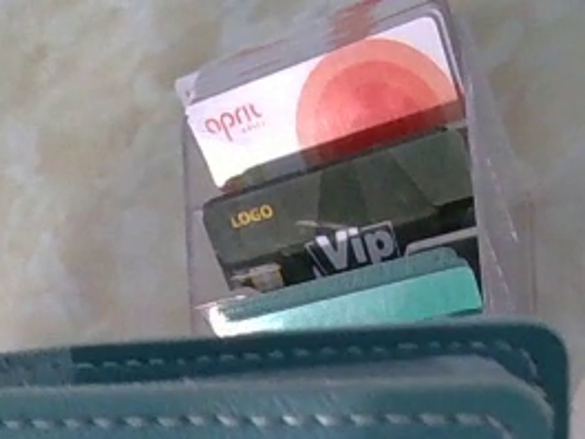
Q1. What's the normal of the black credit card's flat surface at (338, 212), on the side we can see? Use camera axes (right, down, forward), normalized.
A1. (-0.38, 0.21, -0.90)

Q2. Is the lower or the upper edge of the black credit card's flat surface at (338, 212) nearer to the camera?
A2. the upper edge

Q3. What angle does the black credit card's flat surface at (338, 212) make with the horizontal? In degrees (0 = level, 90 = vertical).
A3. 45°

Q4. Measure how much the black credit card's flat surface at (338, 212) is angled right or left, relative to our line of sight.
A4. 20° left

